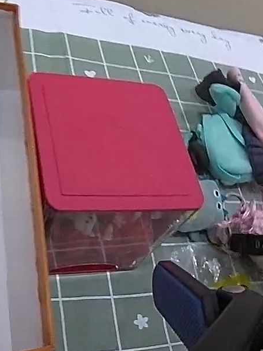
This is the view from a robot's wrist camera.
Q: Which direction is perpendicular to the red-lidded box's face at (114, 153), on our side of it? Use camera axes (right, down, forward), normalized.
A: x=0.40, y=-0.52, z=-0.75
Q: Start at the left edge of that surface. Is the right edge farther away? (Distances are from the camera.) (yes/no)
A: Yes
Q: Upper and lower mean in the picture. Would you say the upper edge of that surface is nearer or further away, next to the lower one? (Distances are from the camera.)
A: Further away
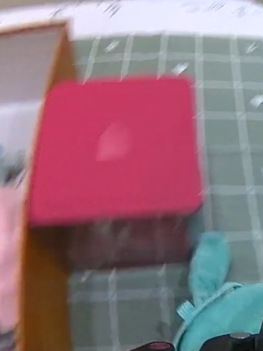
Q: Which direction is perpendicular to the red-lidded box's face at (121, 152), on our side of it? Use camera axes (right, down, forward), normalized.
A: x=-0.09, y=-0.49, z=-0.87
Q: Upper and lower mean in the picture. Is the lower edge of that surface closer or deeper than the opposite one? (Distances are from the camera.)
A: Closer
